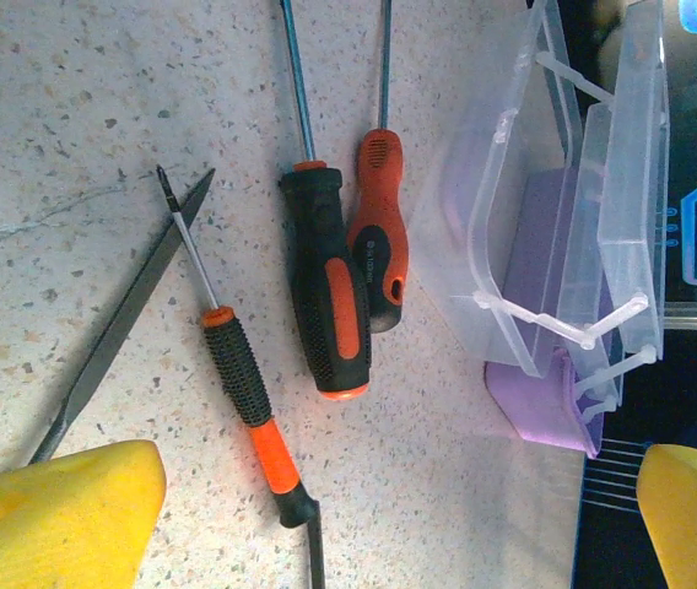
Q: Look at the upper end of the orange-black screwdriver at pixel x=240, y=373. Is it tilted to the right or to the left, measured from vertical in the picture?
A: left
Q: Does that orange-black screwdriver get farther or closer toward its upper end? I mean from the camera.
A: closer
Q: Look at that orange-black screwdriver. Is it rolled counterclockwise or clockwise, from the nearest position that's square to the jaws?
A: CCW
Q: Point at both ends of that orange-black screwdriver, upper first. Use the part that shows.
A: x=158, y=166 and x=327, y=585
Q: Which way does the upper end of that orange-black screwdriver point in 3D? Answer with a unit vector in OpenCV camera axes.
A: [-0.27, -0.91, -0.30]
